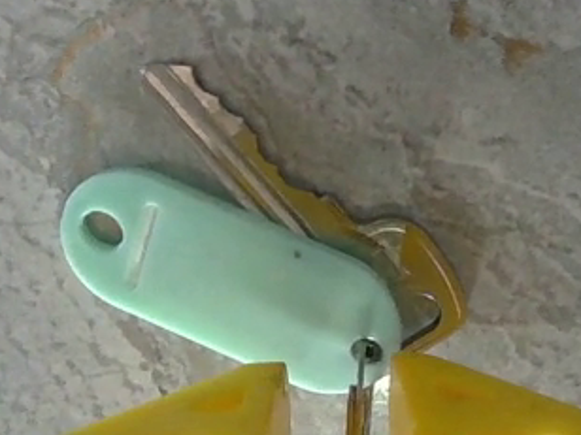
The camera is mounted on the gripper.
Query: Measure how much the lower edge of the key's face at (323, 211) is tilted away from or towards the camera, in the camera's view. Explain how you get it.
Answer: Normal (right, down, forward): x=-0.16, y=0.42, z=-0.90
Result: 24 degrees away
